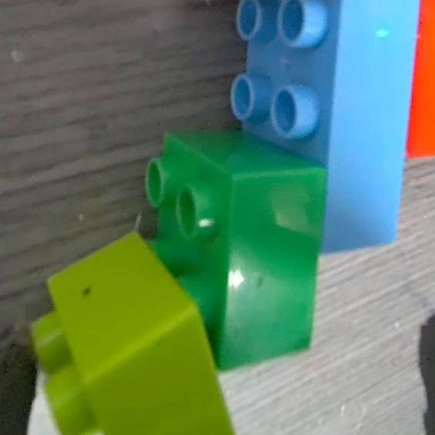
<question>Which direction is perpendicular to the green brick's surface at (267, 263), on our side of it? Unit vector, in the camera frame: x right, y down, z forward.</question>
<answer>x=0.37, y=0.37, z=-0.85</answer>
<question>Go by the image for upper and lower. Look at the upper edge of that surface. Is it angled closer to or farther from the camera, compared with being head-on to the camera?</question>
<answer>closer</answer>
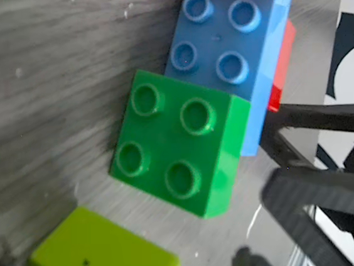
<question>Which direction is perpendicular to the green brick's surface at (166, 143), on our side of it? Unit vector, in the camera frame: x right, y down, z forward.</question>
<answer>x=-0.40, y=0.04, z=-0.91</answer>
